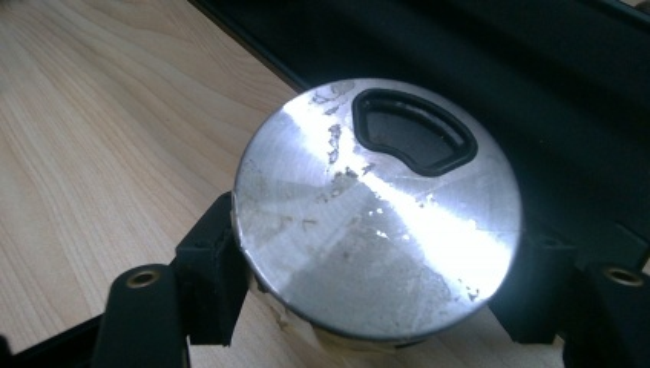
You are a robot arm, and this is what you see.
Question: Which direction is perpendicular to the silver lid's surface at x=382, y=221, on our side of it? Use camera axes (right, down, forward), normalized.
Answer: x=0.03, y=-0.44, z=-0.90

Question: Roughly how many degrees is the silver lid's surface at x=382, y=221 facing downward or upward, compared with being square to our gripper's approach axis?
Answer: Upward by 44 degrees.

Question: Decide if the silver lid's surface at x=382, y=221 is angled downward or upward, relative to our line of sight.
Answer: Upward.

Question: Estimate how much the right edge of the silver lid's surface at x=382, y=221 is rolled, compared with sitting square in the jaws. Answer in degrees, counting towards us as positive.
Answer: -1

